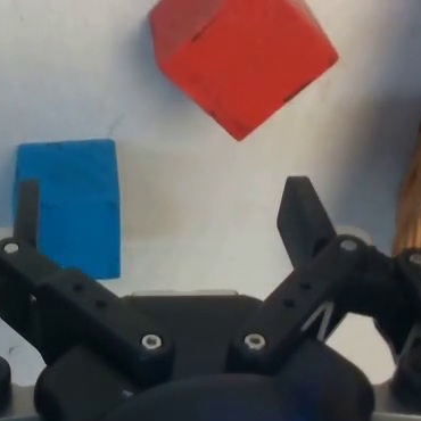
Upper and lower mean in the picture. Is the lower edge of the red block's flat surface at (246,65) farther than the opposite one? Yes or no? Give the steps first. Normal (right, down, forward): (0.11, 0.64, -0.76)
Result: yes
